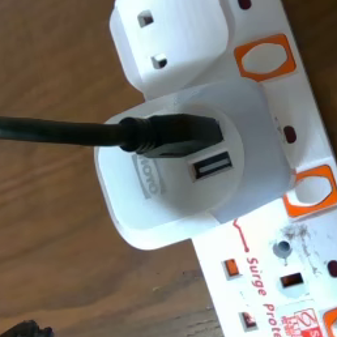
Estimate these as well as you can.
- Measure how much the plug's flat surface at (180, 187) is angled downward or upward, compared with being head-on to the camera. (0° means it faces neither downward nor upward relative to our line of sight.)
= 6 deg down.
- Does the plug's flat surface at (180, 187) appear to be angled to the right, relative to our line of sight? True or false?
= False.
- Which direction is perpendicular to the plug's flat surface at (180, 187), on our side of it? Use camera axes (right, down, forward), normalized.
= [-0.39, 0.06, -0.92]
